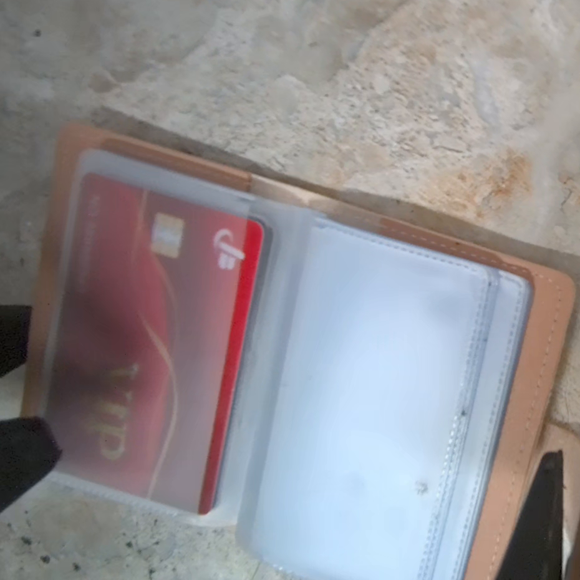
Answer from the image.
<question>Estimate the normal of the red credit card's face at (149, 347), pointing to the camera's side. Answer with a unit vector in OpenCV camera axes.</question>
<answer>(-0.60, 0.19, -0.78)</answer>
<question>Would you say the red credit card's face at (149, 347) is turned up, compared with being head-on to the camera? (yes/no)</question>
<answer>no</answer>
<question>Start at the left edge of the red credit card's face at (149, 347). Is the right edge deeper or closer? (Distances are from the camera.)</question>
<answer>closer</answer>
